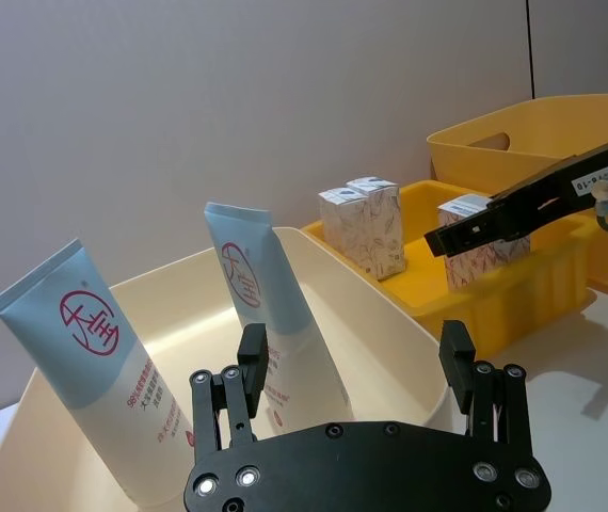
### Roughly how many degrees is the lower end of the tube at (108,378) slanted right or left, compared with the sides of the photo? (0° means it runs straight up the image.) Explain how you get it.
Ends: lower (181,497); upper (34,256)
Result: 31° right

